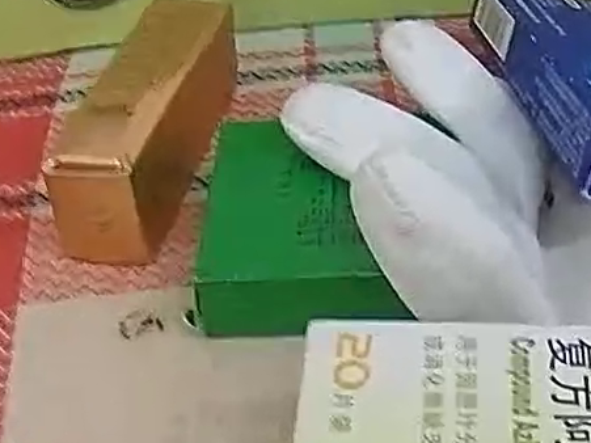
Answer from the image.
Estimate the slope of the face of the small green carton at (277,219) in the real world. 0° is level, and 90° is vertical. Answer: 3 degrees.
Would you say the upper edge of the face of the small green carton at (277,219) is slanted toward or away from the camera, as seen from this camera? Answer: Away.
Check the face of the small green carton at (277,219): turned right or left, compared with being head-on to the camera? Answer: Left.
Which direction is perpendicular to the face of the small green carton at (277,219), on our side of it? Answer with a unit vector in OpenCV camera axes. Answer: [-0.09, -0.74, -0.67]
